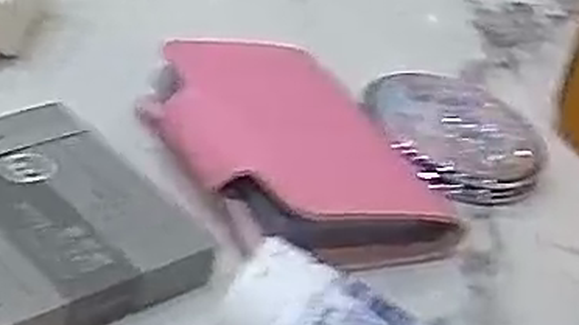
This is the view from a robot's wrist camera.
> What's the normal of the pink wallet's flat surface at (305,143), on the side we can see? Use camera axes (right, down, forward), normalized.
x=0.33, y=-0.81, z=-0.49
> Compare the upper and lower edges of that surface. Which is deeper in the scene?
upper
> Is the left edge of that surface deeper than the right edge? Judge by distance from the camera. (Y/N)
N
